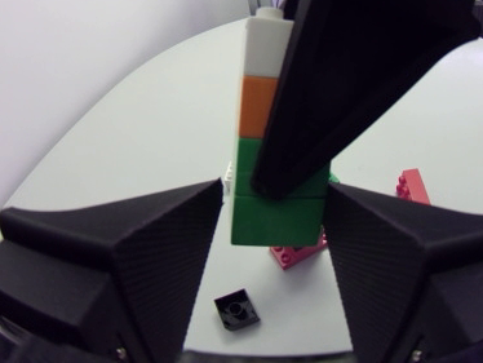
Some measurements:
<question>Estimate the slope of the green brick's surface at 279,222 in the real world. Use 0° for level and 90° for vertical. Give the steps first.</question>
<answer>Normal (right, down, forward): [0.02, 0.31, -0.95]
Up: [-0.20, -0.61, -0.77]
Result: 58 degrees.</answer>
